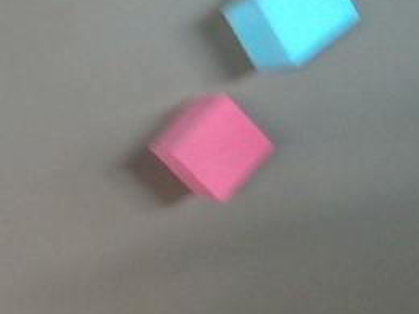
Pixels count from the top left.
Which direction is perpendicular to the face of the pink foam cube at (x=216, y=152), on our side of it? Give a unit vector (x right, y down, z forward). x=0.37, y=0.06, z=-0.93
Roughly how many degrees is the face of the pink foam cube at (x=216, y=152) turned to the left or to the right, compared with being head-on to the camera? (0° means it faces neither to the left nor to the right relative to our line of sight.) To the right by 23°.
